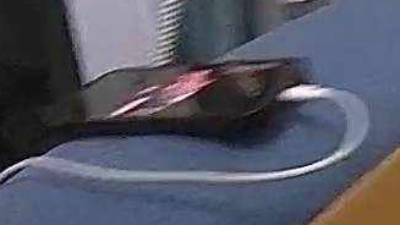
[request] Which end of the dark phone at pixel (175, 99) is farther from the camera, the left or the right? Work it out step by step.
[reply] Ends: right (304, 90); left (48, 113)
Axis, left to right (right, down, forward): [0.88, -0.03, -0.48]
Result: left
